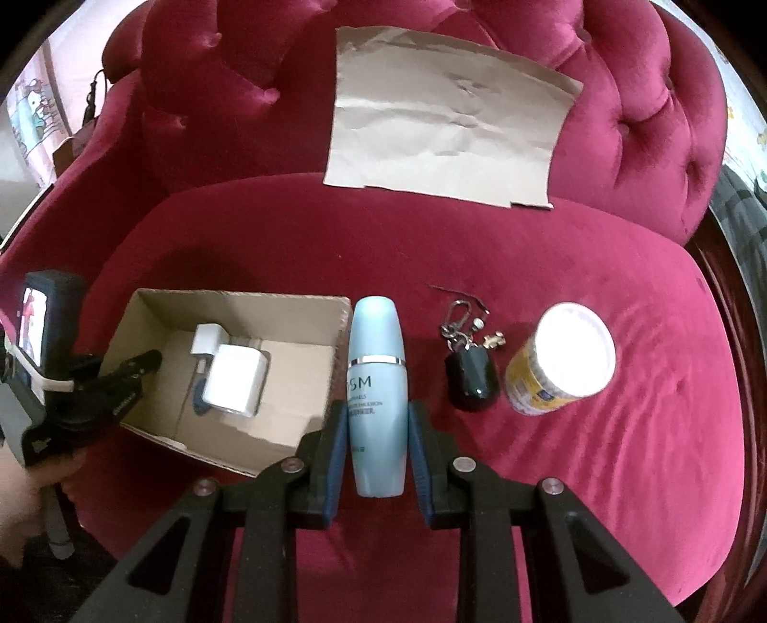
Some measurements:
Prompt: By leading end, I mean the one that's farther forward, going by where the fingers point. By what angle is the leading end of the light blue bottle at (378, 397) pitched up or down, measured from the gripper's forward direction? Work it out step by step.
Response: Ends: upper (377, 296); lower (379, 497)
Axis, lower to upper (right, down, forward): x=-0.02, y=-0.93, z=0.37
Fingers: x=-0.02, y=-0.19, z=0.98
Result: 57 deg up

